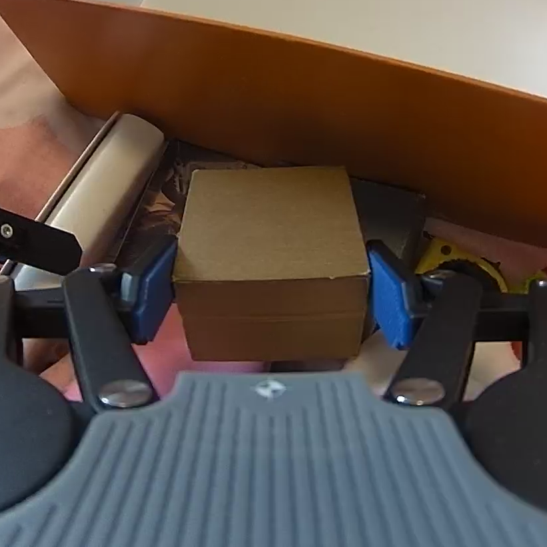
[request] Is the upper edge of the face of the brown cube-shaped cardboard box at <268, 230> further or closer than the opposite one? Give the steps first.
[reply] Normal (right, down, forward): [-0.02, -0.67, -0.74]
Result: Further
